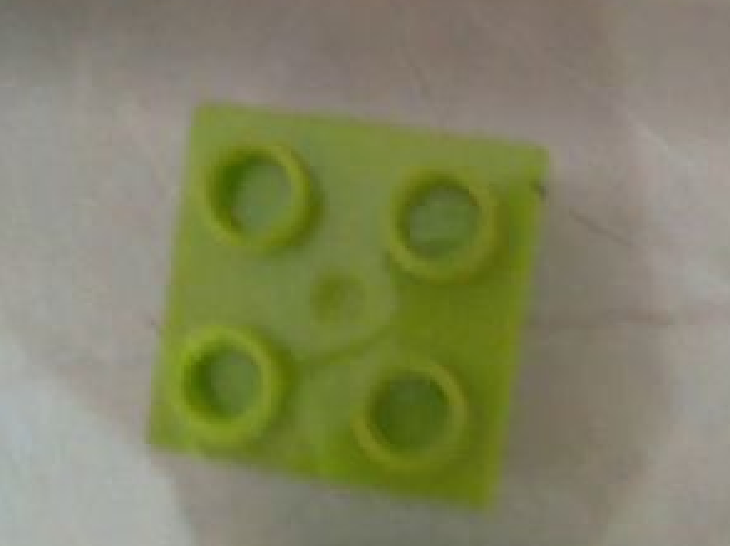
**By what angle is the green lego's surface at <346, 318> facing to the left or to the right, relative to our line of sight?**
left by 12 degrees

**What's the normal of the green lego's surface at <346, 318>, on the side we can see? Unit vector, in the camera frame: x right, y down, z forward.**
(-0.18, -0.02, -0.98)

